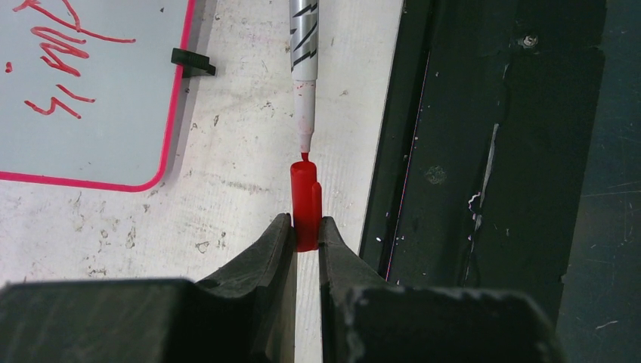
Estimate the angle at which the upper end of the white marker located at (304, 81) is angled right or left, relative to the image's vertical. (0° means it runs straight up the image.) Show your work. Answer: Ends: upper (303, 0); lower (305, 153)
Result: 1 degree left
